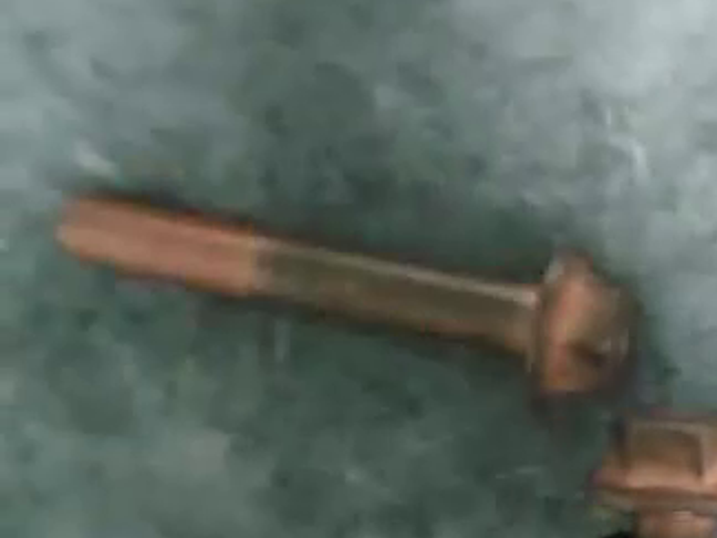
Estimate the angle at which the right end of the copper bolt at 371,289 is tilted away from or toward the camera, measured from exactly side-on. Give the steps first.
Ends: right 630,343; left 59,224
Axis, left to right (right, down, forward): x=0.88, y=0.18, z=-0.43
Result: toward the camera by 26°
